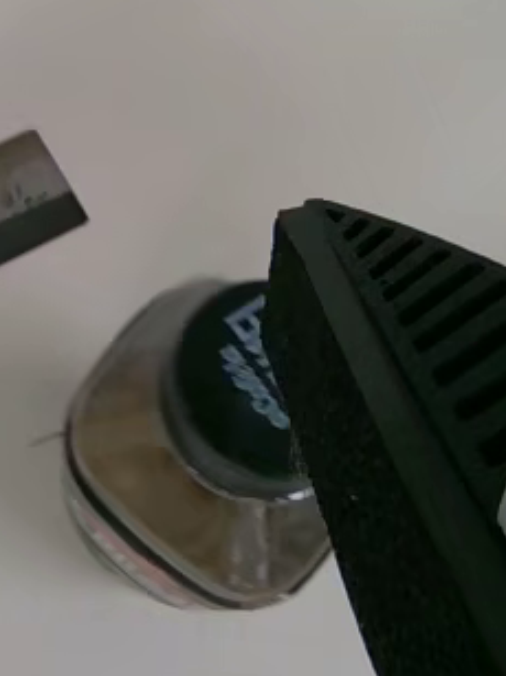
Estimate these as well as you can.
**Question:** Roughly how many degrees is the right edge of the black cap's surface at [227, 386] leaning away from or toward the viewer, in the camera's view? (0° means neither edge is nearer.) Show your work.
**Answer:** Normal (right, down, forward): (0.20, -0.26, -0.95)
Result: 10 degrees away

